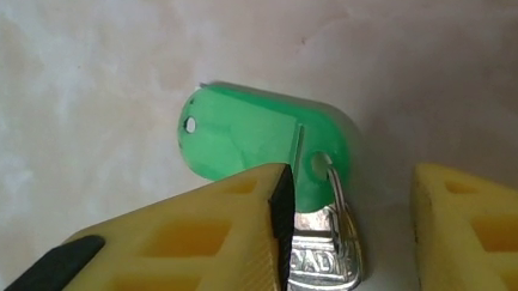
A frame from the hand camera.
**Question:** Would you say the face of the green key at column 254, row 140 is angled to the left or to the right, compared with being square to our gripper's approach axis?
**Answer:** to the left

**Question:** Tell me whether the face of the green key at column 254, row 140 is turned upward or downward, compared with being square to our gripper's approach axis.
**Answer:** upward

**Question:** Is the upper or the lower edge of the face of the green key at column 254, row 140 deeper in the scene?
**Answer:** the lower edge

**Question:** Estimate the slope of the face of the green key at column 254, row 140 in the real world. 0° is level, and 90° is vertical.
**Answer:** 3 degrees

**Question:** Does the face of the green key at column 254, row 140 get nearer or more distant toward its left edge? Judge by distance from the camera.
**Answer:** more distant

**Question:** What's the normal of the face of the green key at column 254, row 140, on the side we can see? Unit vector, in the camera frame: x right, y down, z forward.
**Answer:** (-0.62, 0.15, -0.77)

